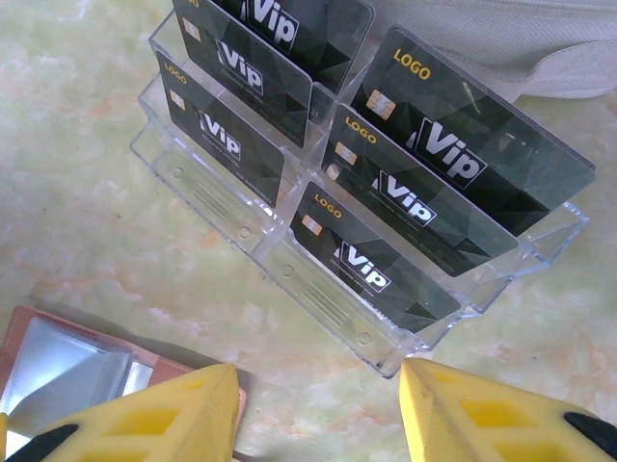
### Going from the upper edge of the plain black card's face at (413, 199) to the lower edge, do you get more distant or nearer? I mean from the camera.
more distant

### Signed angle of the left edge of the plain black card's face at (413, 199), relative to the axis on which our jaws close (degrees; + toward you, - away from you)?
-40

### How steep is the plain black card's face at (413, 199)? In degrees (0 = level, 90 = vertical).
68 degrees

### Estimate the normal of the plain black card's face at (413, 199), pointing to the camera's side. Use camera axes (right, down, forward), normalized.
[-0.64, 0.65, -0.42]

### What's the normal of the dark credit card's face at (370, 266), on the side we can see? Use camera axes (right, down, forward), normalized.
[-0.60, 0.57, -0.56]

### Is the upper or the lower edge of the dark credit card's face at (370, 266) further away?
the lower edge

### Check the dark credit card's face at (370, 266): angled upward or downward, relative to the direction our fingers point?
downward

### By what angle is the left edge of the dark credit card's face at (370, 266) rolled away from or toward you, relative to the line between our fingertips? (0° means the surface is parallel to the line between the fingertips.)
away from me by 37 degrees

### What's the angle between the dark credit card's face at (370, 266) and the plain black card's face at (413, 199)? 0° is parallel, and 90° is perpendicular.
9 degrees

